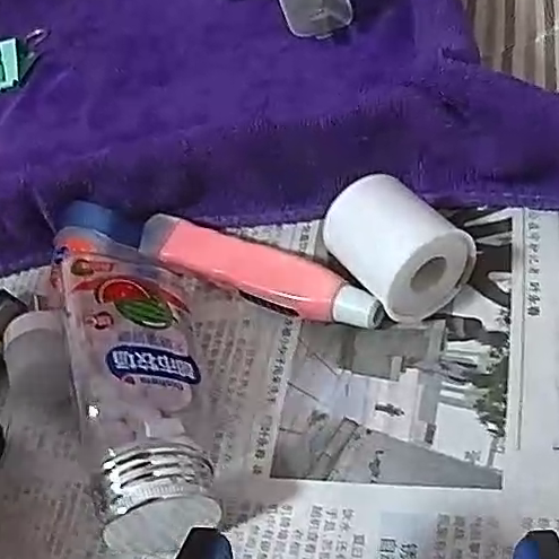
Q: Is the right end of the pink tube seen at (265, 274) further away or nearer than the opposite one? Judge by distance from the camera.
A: nearer
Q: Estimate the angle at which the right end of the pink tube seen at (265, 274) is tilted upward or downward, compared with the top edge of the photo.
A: down by 20 degrees
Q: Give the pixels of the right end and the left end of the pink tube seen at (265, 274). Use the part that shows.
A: (389, 319) and (141, 231)
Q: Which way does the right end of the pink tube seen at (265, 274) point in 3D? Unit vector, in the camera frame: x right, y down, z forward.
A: [0.82, 0.29, -0.49]
